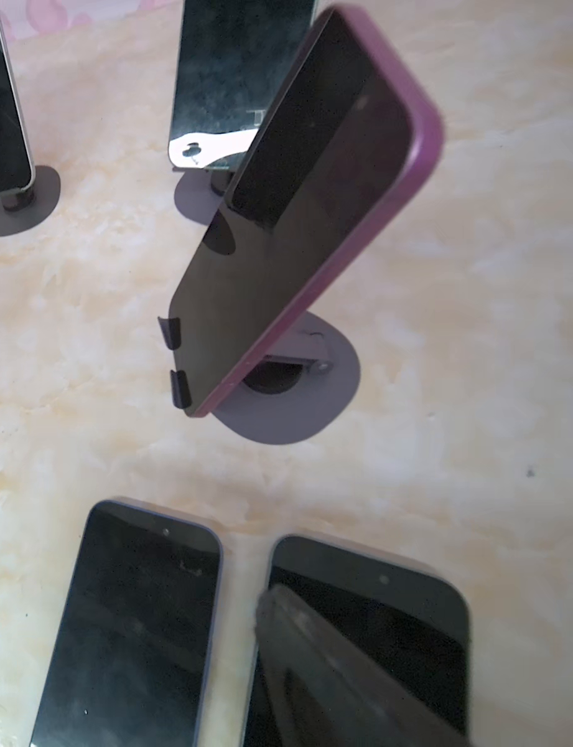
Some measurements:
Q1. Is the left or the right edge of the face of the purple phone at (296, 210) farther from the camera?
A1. the left edge

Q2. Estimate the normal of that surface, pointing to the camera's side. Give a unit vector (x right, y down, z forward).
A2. [-0.82, -0.05, -0.56]

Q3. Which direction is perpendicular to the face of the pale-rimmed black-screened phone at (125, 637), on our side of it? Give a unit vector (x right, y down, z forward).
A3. [0.09, -0.46, -0.89]

